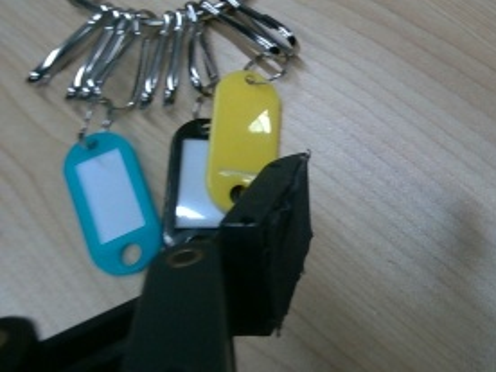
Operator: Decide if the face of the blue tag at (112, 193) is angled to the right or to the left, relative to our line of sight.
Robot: to the left
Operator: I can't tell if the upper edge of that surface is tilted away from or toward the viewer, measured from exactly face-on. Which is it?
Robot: away from the viewer
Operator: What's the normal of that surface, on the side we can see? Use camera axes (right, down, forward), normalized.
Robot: [-0.24, -0.21, -0.95]
